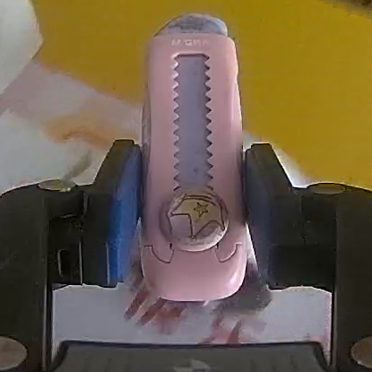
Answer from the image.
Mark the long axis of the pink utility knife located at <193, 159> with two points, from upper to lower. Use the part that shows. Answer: <186, 14> and <200, 304>
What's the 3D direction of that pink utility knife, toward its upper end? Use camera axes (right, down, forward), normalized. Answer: x=-0.04, y=-0.94, z=0.35
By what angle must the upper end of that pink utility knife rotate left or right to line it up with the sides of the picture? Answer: Turn it right by 3 degrees.
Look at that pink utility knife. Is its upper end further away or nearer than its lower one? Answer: Further away.
